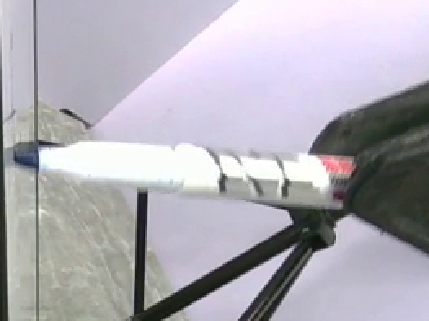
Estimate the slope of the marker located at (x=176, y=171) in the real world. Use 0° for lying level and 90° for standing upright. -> 36 degrees.
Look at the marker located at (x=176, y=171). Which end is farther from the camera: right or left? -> Right.
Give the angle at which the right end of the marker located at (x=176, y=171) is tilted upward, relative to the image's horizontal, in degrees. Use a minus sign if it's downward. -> -5
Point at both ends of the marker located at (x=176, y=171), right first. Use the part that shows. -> (x=350, y=187) and (x=14, y=156)
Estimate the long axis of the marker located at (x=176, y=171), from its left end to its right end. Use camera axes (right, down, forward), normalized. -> [0.90, 0.12, 0.41]
